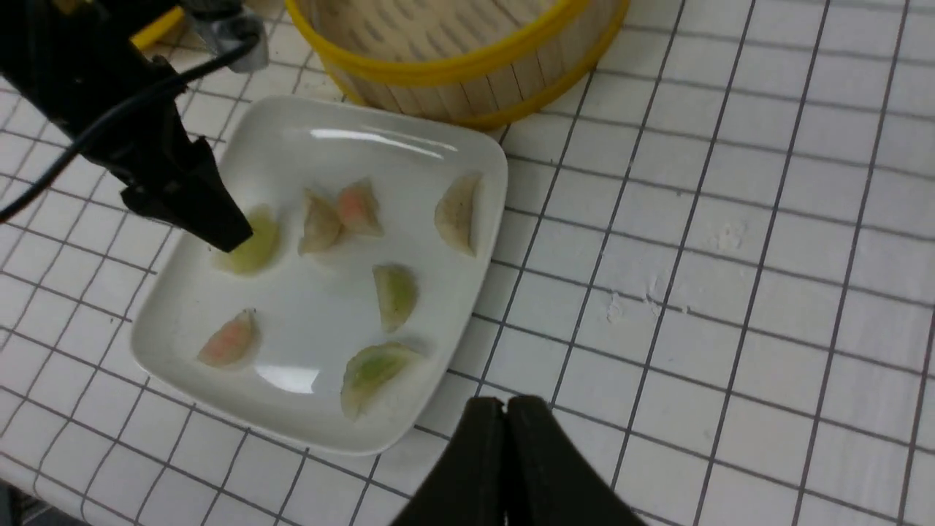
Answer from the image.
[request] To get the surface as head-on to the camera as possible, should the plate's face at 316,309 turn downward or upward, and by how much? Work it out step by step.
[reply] Normal (right, down, forward): x=-0.27, y=-0.38, z=-0.89
Result: Turn it down by 21 degrees
